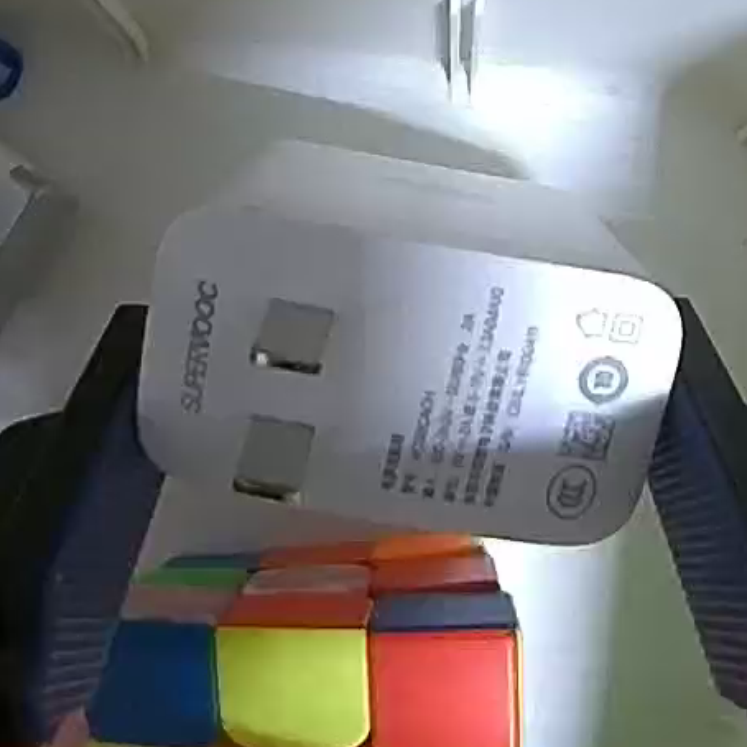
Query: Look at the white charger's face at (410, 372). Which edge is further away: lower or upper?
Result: lower
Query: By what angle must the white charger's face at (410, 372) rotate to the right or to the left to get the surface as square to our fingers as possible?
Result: 0°
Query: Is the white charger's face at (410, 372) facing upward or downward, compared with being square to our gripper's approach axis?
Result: up
